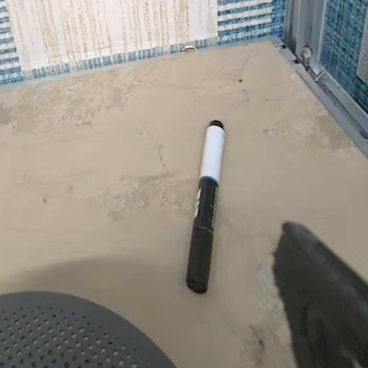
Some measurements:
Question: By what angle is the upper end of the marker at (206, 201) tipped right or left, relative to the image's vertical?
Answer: 7 deg right.

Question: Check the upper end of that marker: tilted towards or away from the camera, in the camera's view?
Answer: Away from the camera.

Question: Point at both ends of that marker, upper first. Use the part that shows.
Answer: (216, 120) and (195, 292)

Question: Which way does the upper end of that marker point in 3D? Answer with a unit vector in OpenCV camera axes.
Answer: [0.18, -0.78, 0.60]

